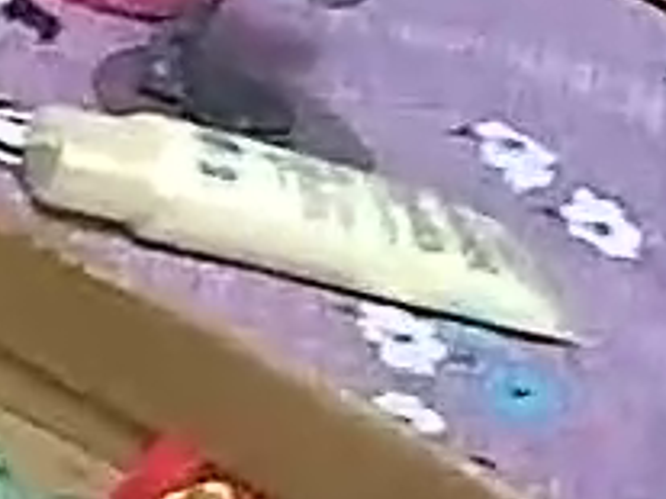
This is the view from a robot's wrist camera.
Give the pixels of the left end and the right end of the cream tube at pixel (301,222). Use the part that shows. (20,150) and (577,306)
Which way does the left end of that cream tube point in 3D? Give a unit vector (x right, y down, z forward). (-0.89, -0.22, -0.40)
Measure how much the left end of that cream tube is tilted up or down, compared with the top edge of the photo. 16° up
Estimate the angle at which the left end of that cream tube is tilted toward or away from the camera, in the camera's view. 23° toward the camera
